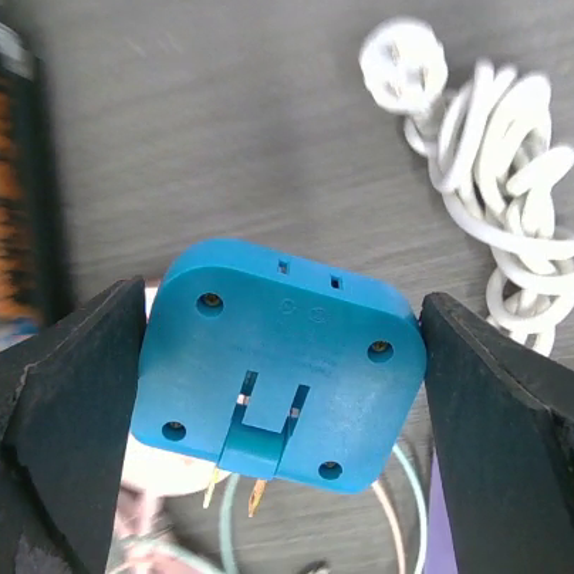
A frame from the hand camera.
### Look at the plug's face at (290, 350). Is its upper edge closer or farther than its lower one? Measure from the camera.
Closer

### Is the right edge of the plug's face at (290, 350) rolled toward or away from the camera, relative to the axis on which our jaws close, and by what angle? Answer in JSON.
{"direction": "away", "degrees": 1}

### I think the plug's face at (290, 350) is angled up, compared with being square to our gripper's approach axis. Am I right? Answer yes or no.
Yes

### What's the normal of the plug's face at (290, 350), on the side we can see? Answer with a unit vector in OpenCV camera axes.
x=-0.01, y=0.43, z=-0.90

